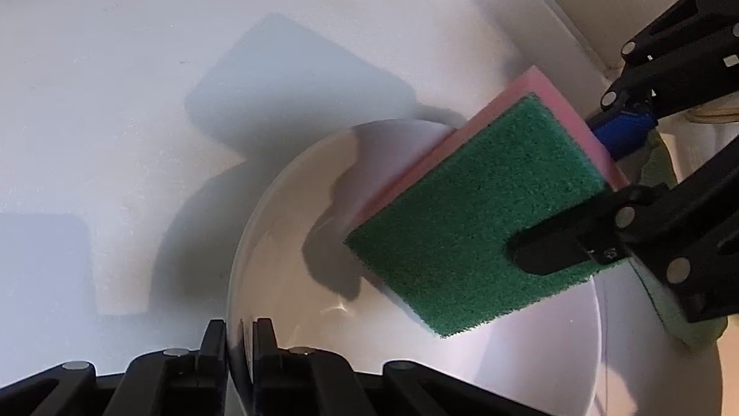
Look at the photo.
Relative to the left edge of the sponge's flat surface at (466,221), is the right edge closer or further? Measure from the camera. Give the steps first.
Normal (right, down, forward): [-0.41, 0.48, -0.77]
Result: closer
